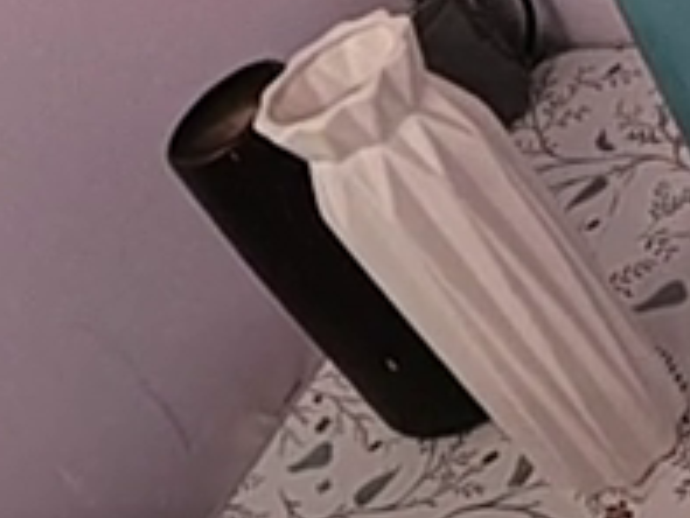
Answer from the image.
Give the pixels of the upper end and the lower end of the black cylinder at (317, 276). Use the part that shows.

(180, 111) and (451, 443)

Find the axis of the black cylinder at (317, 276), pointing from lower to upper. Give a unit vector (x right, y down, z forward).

[-0.54, -0.70, -0.47]

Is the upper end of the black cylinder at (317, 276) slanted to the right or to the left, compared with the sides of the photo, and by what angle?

Left by 39°

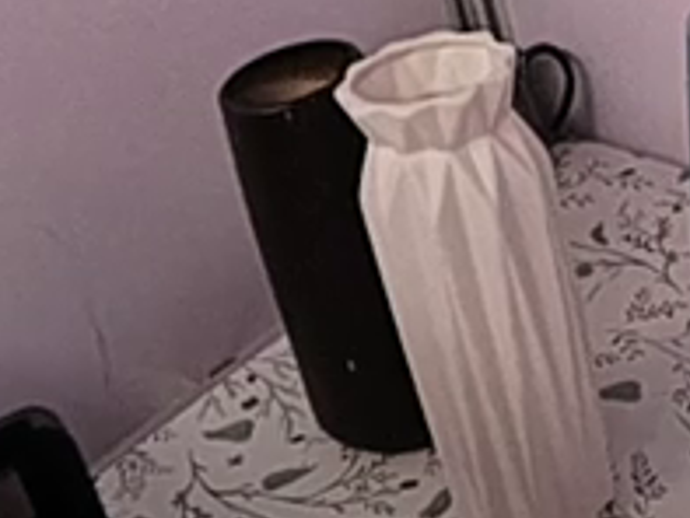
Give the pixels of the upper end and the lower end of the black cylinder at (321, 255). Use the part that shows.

(263, 53) and (378, 458)

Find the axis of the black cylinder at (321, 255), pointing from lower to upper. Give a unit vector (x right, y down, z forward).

[-0.23, -0.85, -0.48]

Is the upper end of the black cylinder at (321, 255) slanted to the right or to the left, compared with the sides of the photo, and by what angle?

Left by 16°

